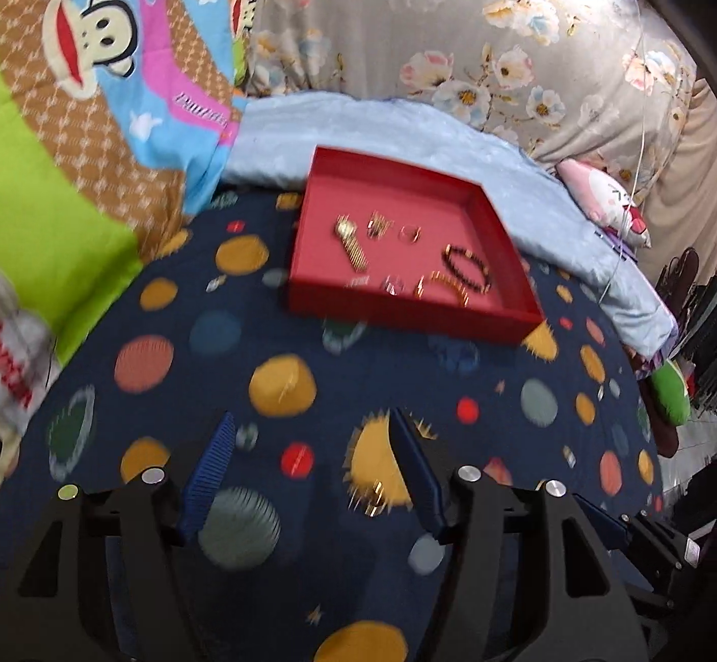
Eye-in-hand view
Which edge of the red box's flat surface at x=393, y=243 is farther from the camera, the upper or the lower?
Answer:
upper
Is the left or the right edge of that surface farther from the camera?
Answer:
right
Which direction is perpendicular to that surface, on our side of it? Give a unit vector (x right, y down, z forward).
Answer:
[0.23, -0.52, -0.82]
